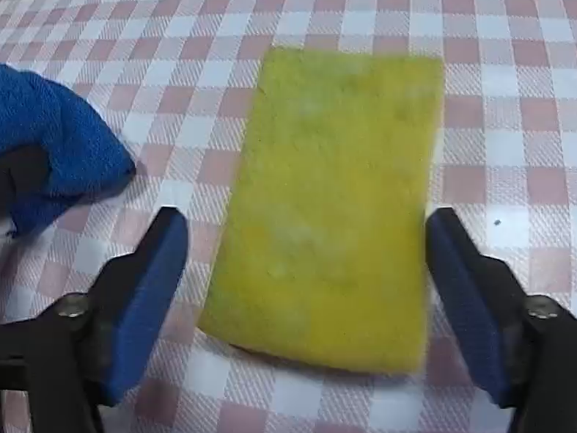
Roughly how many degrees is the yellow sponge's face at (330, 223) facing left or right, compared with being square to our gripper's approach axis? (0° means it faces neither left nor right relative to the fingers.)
15° left

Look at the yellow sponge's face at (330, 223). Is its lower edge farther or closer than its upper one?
closer

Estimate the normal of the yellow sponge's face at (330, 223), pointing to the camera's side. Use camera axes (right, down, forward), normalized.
(-0.21, -0.21, -0.95)

